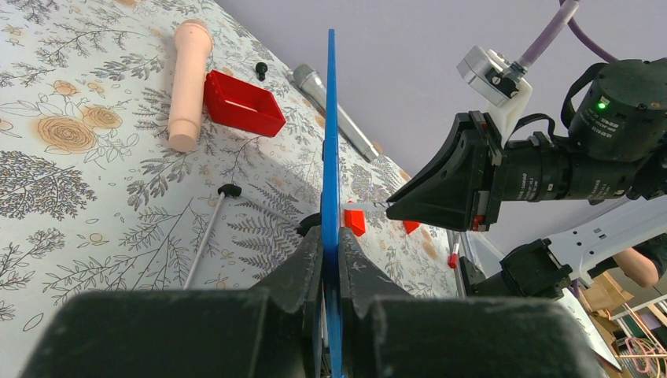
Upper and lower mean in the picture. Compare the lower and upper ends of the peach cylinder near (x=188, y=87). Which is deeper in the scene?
upper
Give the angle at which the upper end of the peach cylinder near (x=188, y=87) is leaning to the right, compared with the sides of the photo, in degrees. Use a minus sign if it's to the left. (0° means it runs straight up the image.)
6
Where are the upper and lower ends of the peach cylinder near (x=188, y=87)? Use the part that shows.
(x=195, y=19) and (x=181, y=151)
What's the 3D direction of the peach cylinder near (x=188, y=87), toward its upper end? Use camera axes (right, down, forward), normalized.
x=-0.20, y=-0.77, z=0.61
